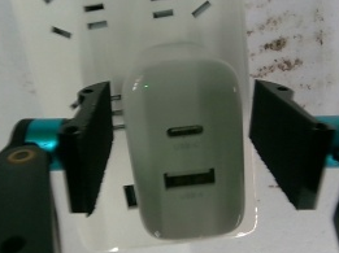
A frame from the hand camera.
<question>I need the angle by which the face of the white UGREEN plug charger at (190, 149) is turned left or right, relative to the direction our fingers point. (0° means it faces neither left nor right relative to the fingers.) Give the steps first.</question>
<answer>Normal (right, down, forward): (0.02, 0.30, -0.96)
Fingers: (-0.05, -0.38, 0.92)
Result: left by 2 deg</answer>
